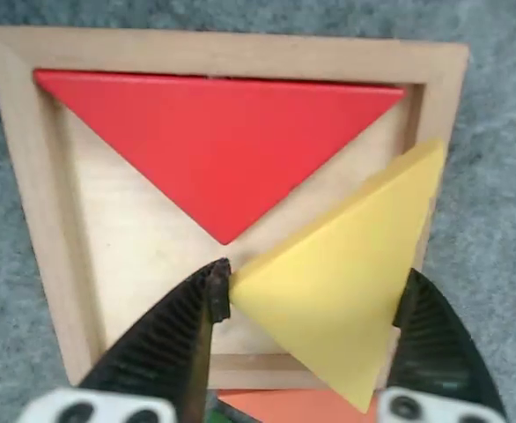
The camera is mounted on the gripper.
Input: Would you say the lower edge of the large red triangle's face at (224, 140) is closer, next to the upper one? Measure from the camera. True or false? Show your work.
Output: Normal (right, down, forward): (-0.01, 0.42, -0.91)
Result: false
